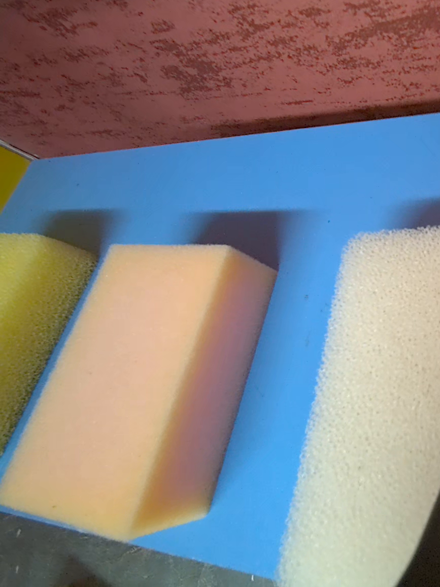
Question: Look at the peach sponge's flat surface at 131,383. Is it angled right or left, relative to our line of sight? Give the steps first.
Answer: Normal (right, down, forward): (-0.72, -0.30, -0.62)
Result: Left

